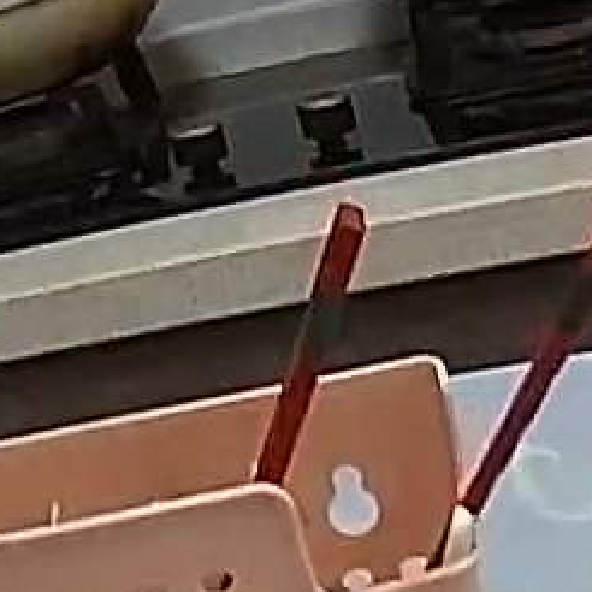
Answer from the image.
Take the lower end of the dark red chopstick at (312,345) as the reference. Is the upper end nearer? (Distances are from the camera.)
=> yes
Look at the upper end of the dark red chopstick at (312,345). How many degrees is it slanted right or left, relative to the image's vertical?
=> 18 deg right
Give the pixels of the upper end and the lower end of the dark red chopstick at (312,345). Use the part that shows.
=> (356,205) and (266,485)
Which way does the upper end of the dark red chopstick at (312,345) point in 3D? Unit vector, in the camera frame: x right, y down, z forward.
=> x=0.28, y=-0.88, z=-0.38
